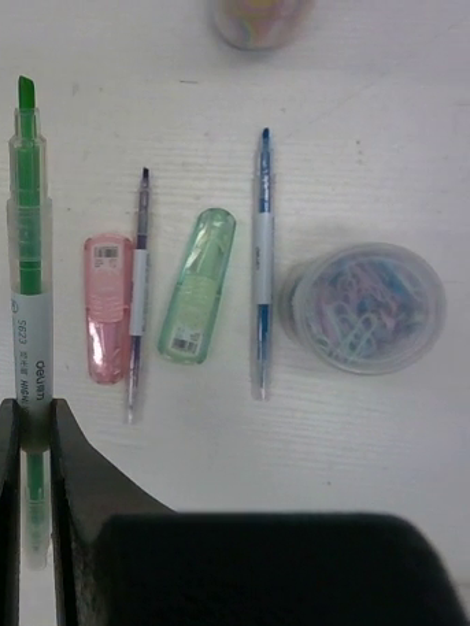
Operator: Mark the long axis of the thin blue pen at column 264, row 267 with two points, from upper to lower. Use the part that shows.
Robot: column 265, row 129 and column 262, row 399
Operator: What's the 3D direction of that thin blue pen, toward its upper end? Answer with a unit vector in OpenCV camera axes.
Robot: [0.00, -1.00, -0.07]
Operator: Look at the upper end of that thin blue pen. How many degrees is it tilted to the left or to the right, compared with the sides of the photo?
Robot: right by 1°
